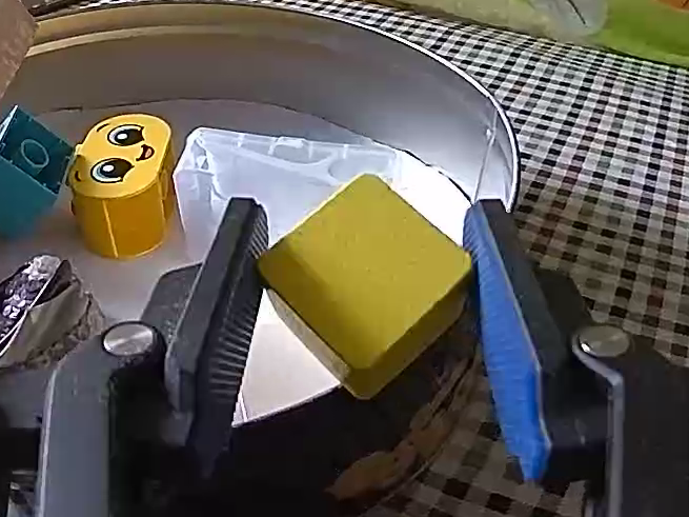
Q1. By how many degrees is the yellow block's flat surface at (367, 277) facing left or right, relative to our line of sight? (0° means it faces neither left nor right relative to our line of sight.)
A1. 1 degree left

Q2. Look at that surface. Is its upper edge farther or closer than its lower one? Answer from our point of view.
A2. farther

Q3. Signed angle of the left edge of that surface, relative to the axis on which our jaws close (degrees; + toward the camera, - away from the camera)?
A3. -2

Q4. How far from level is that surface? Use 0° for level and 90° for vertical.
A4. 27 degrees

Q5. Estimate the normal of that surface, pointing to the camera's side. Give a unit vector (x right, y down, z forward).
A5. (-0.05, -0.37, -0.93)

